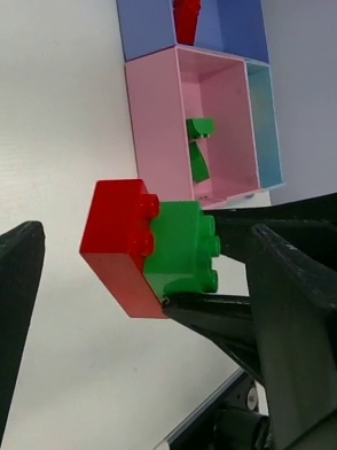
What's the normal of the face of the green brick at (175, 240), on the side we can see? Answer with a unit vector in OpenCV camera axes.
[-0.14, -0.47, -0.87]

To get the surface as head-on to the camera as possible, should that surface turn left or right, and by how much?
Turn it right by 8°.

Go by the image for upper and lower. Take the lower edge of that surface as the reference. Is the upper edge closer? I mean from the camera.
No.

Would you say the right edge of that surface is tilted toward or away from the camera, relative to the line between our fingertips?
Toward the camera.

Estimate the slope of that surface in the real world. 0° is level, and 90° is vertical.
64°.

